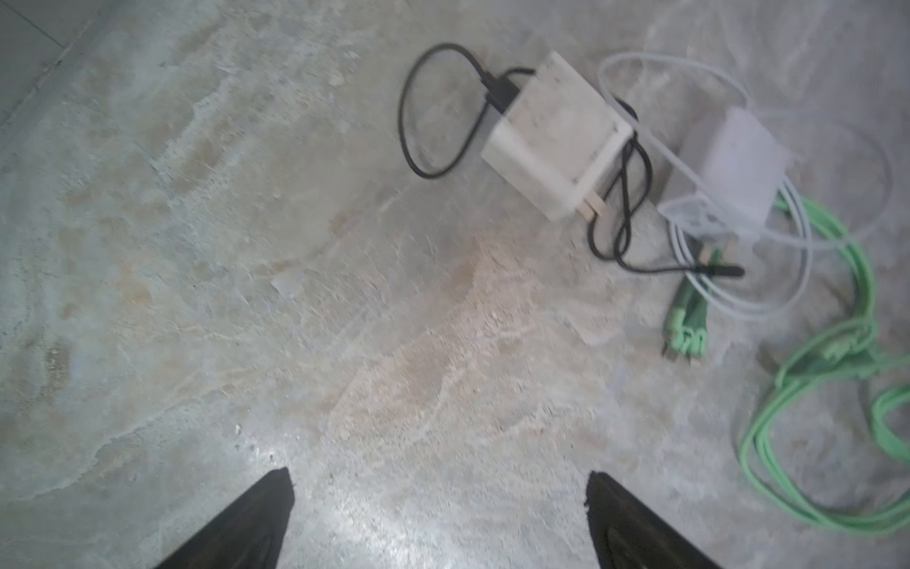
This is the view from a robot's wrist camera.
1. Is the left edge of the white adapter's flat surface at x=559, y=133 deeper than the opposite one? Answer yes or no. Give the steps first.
Normal (right, down, forward): (0.13, -0.05, -0.99)
Result: No
